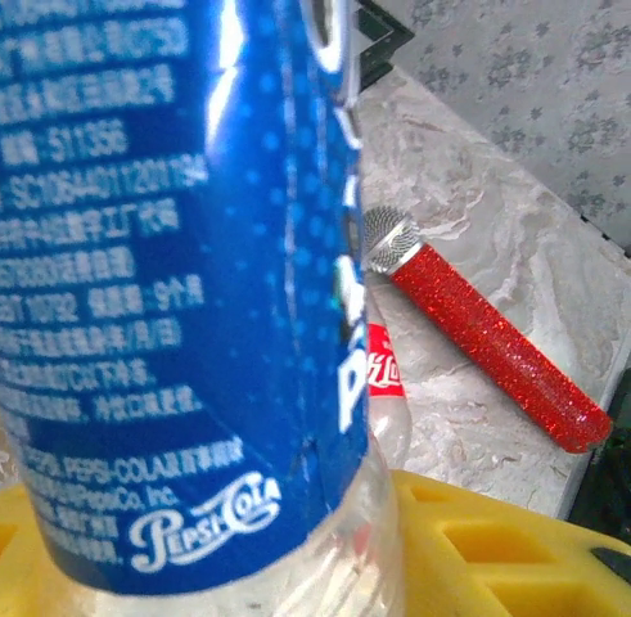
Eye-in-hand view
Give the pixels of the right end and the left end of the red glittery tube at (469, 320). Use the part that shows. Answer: (595, 445) and (363, 215)
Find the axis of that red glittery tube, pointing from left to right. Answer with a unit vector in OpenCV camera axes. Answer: (0.70, 0.72, 0.05)
